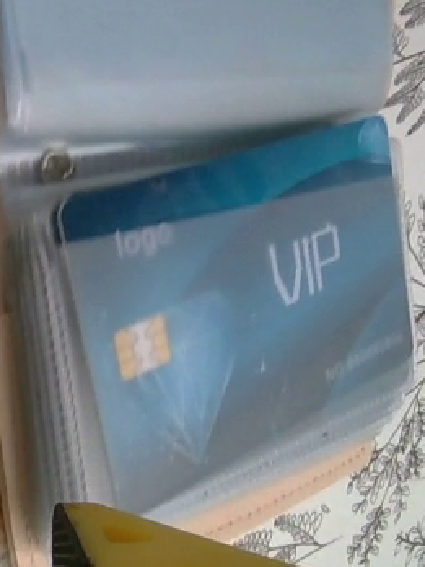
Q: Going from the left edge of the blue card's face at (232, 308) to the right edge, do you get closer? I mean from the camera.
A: no
